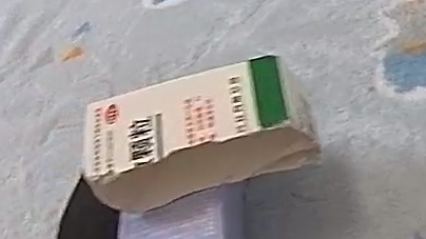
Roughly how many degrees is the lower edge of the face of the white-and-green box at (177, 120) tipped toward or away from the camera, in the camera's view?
Toward the camera by 42°.
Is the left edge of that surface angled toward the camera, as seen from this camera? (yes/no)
No.
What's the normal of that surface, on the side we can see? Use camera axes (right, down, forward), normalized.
[-0.23, -0.64, -0.73]
